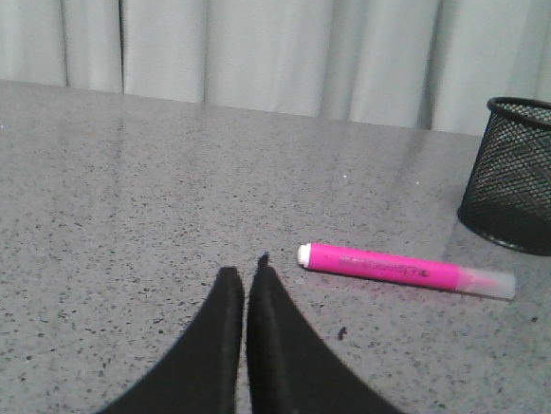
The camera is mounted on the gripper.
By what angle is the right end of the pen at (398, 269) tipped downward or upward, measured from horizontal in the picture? down by 9°
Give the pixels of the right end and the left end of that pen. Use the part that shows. (515, 288) and (297, 253)
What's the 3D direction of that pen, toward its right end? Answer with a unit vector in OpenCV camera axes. [0.99, 0.15, 0.06]
